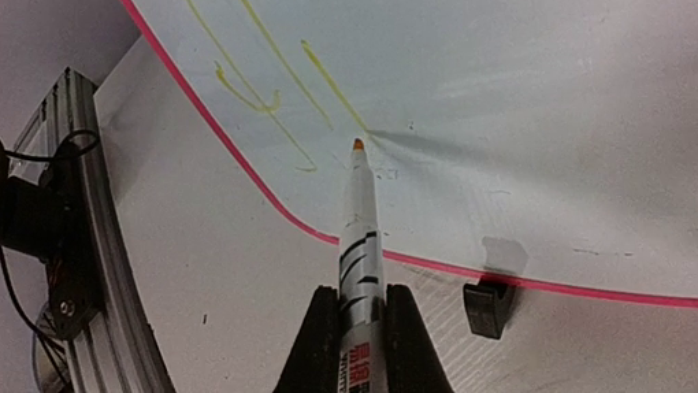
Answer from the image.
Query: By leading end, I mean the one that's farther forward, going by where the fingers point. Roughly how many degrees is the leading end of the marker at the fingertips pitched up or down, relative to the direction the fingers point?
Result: Up by 2°.
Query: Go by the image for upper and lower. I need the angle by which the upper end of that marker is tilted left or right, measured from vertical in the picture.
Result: Right by 1°.
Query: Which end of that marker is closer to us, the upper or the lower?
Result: The lower end.
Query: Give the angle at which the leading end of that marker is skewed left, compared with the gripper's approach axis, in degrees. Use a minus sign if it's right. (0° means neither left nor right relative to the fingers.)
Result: 0
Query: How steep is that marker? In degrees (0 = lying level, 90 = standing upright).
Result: 23°.
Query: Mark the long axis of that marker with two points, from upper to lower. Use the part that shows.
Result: column 362, row 139 and column 359, row 392
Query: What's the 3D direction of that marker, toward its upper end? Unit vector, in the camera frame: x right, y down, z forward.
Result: x=0.03, y=-0.70, z=0.71
